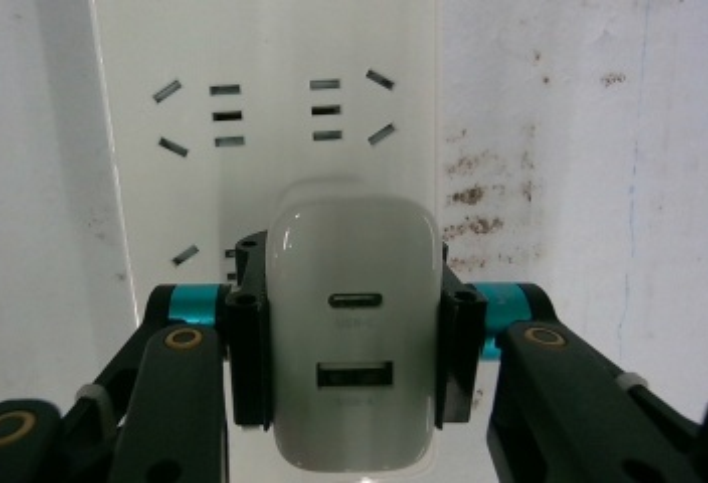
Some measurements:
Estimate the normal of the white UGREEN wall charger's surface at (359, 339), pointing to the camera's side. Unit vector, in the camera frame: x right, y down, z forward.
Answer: (0.16, 0.18, -0.97)
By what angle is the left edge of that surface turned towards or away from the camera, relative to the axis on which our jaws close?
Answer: Towards by 1 deg.
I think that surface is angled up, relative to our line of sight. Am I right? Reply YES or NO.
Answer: NO
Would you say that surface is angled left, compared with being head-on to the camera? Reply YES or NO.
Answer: NO
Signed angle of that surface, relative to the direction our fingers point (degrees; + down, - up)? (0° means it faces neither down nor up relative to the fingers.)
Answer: -7
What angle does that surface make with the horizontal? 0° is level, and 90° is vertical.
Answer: 3 deg.
